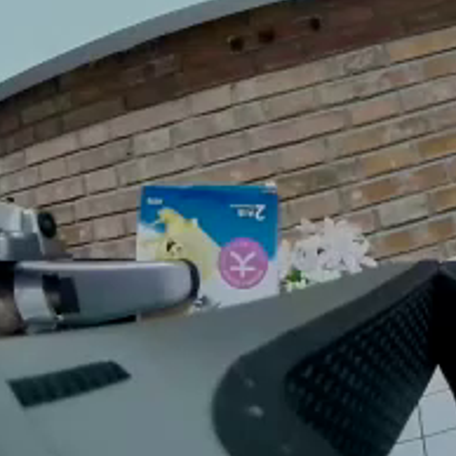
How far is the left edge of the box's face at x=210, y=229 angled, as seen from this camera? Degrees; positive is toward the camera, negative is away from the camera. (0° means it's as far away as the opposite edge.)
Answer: -16
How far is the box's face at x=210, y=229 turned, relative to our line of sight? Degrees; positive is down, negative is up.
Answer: -4
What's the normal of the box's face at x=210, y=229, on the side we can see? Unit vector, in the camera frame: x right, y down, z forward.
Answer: [-0.24, -0.07, -0.97]
